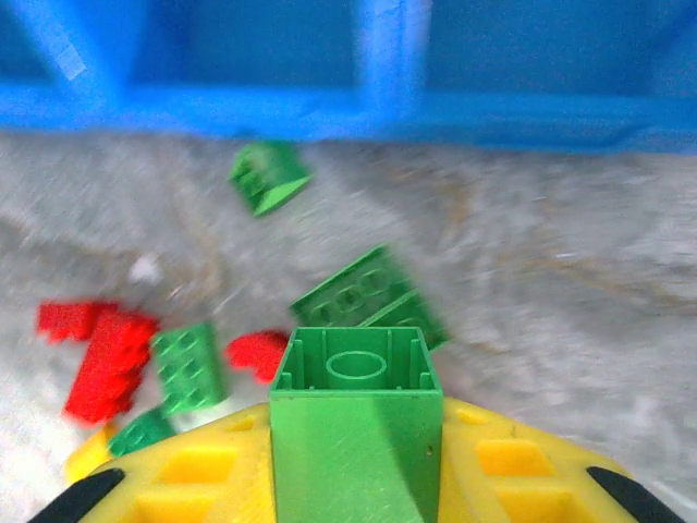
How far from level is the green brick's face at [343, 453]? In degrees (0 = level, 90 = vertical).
14 deg.

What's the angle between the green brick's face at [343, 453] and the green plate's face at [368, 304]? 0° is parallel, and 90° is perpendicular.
17 deg.

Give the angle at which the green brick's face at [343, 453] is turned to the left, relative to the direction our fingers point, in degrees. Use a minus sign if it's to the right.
0

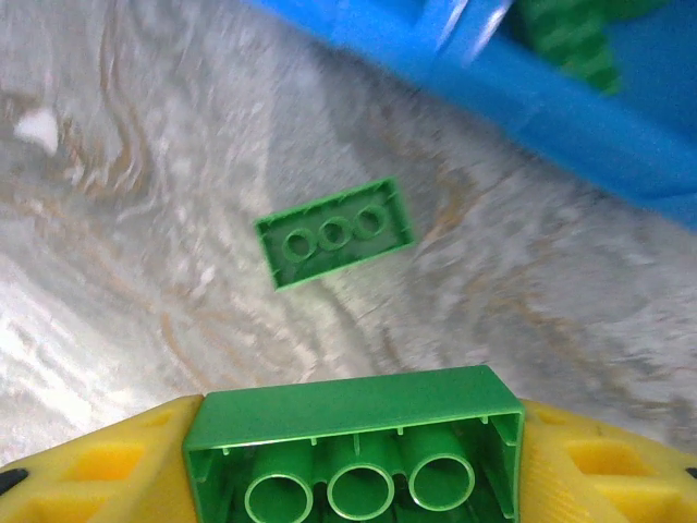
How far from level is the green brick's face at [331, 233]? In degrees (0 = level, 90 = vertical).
2 deg.

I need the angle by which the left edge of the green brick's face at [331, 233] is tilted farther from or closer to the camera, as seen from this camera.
Closer by 1 deg.

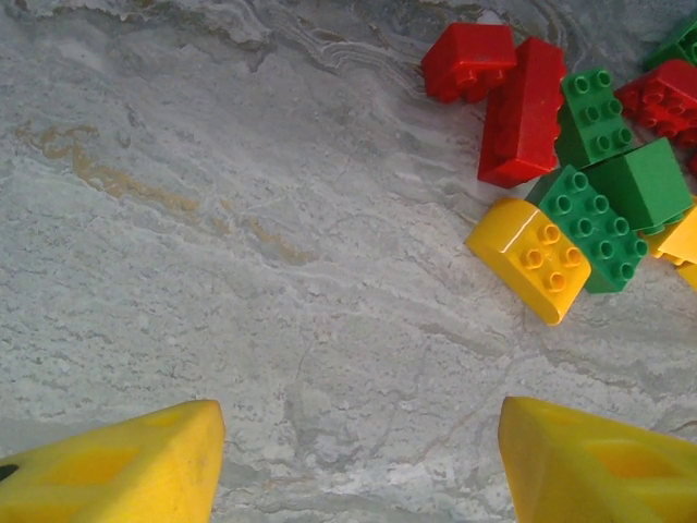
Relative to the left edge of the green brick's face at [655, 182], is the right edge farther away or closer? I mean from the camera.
Farther away.

